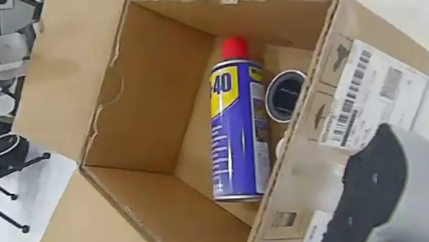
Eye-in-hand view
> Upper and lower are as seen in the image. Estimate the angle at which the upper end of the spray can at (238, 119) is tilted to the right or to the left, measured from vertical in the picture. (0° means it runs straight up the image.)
To the left by 6 deg
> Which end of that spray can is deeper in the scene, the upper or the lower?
The upper end
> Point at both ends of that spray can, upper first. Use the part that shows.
(229, 37) and (246, 200)
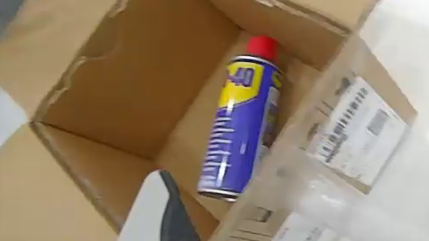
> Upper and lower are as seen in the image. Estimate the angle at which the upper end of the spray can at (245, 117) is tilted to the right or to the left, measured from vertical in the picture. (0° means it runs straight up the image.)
To the right by 15 deg
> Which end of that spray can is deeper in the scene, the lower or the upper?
The upper end
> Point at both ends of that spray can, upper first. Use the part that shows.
(266, 36) and (224, 198)
